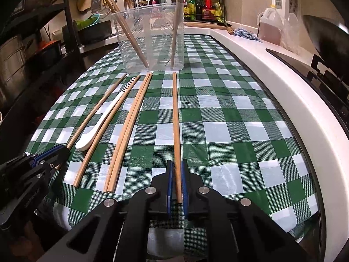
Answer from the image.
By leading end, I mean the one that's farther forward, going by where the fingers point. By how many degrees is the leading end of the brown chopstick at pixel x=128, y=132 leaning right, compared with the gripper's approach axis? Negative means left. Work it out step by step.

Ends: upper x=152, y=73; lower x=111, y=192
Axis, lower to upper (right, down, forward): [0.05, -0.75, 0.65]
Fingers: [0.01, -0.25, 0.97]
Result: 3

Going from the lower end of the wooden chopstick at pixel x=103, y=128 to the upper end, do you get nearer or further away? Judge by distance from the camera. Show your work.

Ends: upper x=140, y=75; lower x=75, y=187
Axis, lower to upper (right, down, forward): [0.15, -0.75, 0.65]
Result: Further away.

